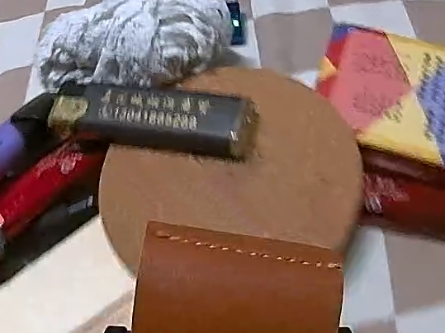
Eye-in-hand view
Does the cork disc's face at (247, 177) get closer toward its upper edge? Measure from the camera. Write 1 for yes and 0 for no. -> 0
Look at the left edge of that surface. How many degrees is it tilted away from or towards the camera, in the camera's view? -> away from the camera by 8 degrees
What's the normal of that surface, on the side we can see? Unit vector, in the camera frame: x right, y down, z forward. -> x=-0.17, y=-0.43, z=-0.89
